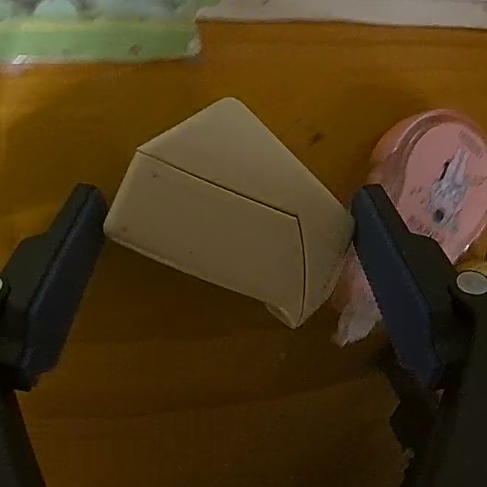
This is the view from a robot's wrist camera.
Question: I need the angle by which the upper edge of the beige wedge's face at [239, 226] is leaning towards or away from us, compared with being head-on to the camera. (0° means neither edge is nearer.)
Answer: 5° towards

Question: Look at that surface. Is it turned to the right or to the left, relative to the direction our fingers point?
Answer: right

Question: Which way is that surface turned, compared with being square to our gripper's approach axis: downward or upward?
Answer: up

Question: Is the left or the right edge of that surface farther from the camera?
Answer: right

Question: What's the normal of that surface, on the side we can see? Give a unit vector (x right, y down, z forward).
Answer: (0.20, 0.12, -0.97)

